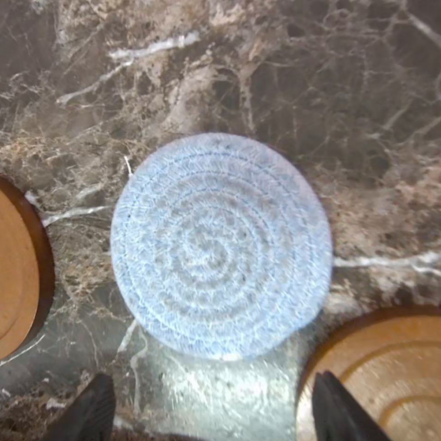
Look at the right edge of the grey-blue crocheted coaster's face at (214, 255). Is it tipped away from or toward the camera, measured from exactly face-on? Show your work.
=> Normal (right, down, forward): (-0.19, 0.12, -0.97)
Result: toward
